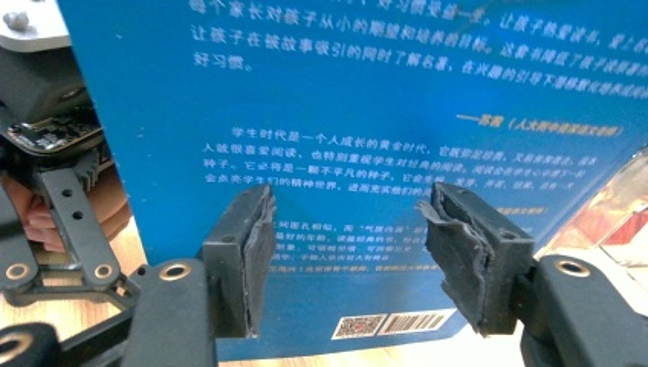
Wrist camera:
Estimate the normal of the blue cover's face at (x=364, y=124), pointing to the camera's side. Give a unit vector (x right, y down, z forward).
x=0.11, y=0.66, z=-0.75

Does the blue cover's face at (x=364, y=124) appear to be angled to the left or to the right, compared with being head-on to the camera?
right

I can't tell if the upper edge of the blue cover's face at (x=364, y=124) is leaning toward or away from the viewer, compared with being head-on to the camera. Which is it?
toward

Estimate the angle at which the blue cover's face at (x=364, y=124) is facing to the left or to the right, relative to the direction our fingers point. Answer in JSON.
{"direction": "right", "degrees": 6}

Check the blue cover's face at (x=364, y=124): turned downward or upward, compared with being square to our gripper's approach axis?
down

